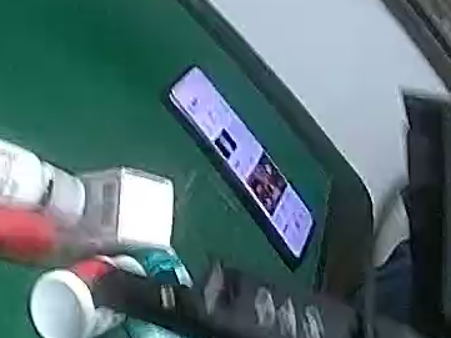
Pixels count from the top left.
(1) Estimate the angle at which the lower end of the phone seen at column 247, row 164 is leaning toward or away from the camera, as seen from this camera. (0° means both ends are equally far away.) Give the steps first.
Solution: Ends: lower column 311, row 253; upper column 179, row 80
Axis, upper to lower (right, down, forward): (0.64, 0.76, 0.10)
Result: 7° away
